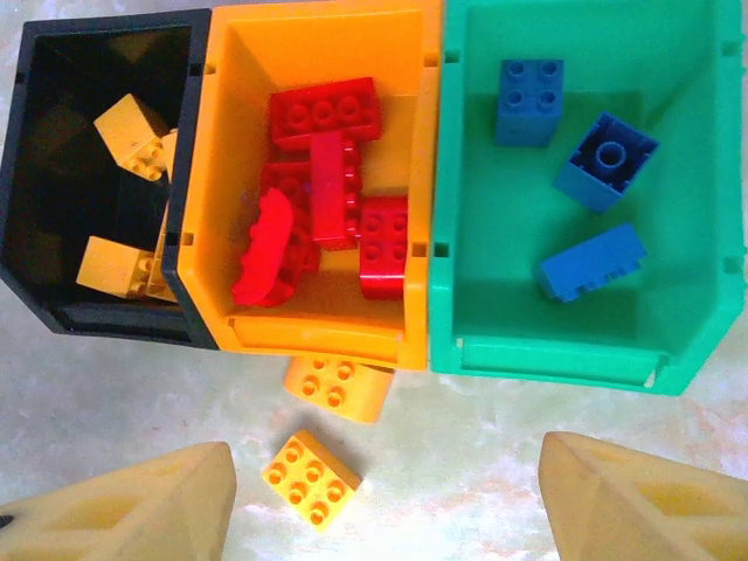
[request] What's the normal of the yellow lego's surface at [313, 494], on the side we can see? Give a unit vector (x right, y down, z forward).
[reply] x=-0.20, y=-0.14, z=-0.97
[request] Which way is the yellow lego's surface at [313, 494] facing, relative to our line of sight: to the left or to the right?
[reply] Left.
